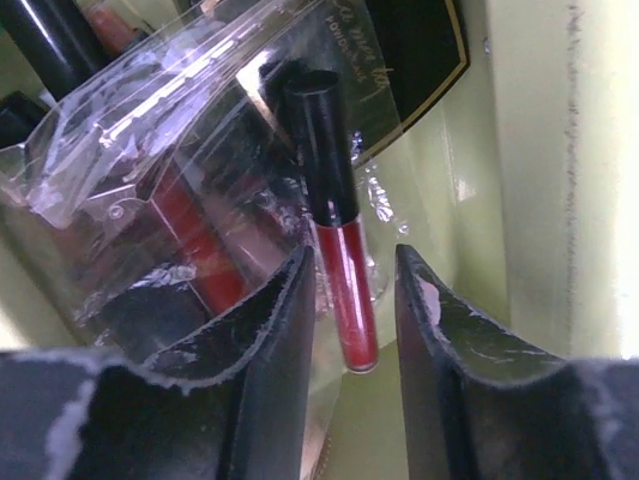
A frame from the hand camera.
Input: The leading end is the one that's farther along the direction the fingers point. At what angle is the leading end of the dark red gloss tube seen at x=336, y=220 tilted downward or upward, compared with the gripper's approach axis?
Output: 69 deg up
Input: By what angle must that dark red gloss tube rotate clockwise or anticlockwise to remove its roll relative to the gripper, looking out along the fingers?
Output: turn it 8 deg clockwise
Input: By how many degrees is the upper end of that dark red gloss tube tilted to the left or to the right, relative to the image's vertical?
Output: 11 deg left
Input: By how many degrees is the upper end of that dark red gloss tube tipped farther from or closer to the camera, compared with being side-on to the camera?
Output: 35 deg closer
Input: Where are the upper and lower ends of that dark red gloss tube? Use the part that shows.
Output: x=308, y=72 and x=366, y=372
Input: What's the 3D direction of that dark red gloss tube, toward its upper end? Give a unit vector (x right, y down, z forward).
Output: [-0.18, -0.81, -0.56]
